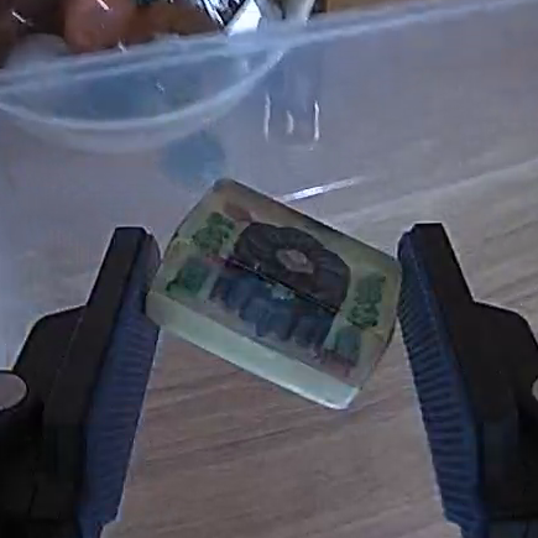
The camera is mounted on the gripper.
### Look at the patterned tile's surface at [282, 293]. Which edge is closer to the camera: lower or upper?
lower

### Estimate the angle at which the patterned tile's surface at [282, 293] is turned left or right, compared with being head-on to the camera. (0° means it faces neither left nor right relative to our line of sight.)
right by 15°

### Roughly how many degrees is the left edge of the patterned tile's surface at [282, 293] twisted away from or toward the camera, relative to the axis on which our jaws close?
toward by 12°

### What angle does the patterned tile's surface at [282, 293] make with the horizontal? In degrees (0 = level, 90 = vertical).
10°

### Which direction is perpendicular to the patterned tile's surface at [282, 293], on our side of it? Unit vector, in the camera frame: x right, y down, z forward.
x=0.21, y=-0.48, z=-0.85

